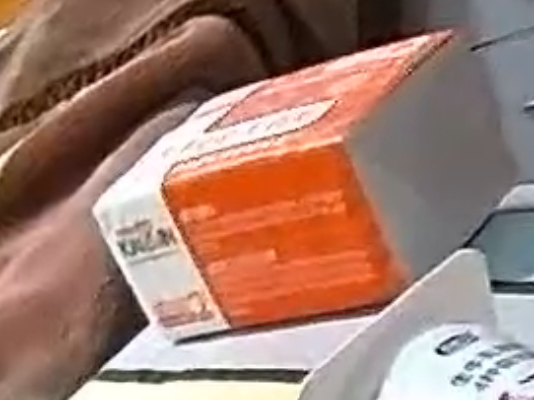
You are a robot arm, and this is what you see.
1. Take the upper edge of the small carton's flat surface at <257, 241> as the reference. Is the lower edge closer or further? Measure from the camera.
Further.
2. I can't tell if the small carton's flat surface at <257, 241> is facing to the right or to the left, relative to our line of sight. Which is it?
Left.
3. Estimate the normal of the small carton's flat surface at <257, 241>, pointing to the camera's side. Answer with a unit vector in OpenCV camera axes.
x=-0.52, y=0.48, z=-0.71
